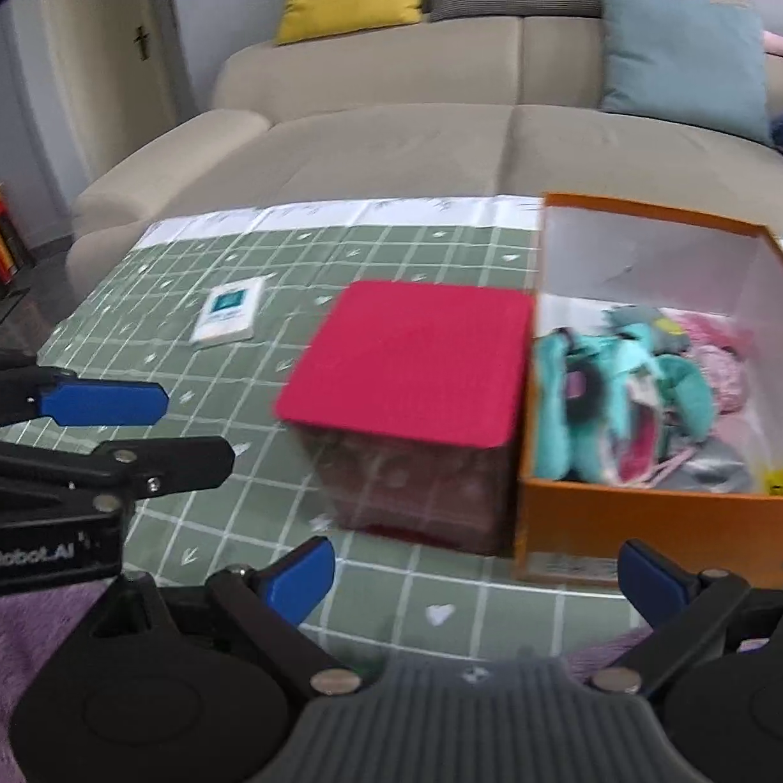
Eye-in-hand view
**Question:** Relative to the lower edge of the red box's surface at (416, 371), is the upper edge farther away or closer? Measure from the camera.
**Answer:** Farther away

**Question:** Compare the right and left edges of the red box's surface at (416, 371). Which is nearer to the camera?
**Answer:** The right edge

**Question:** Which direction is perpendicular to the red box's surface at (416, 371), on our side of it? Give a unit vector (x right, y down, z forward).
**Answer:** x=-0.17, y=-0.68, z=-0.71

